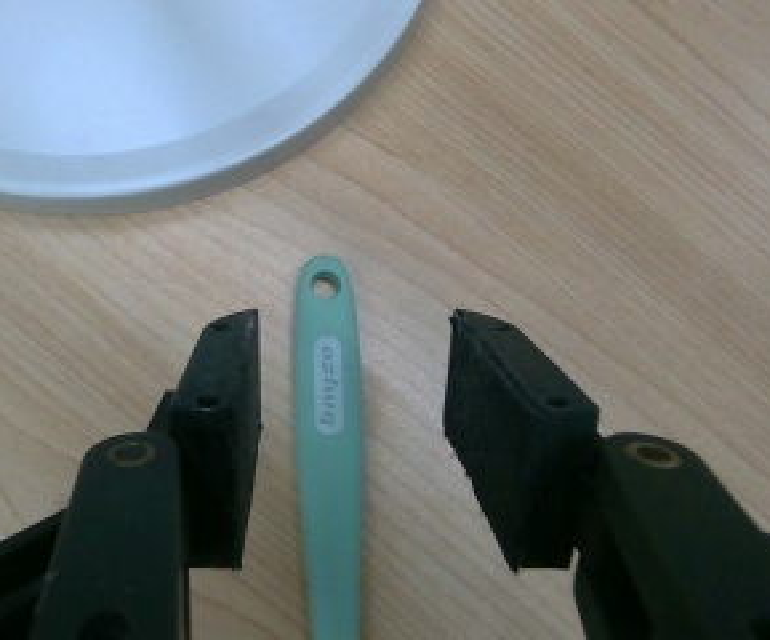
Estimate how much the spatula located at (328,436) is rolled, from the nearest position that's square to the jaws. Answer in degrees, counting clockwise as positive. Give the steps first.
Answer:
Ends: upper (322,257); lower (335,639)
Axis, lower to upper (right, down, forward): [-0.05, -0.99, 0.15]
Fingers: [-0.13, -0.31, 0.94]
Result: -2
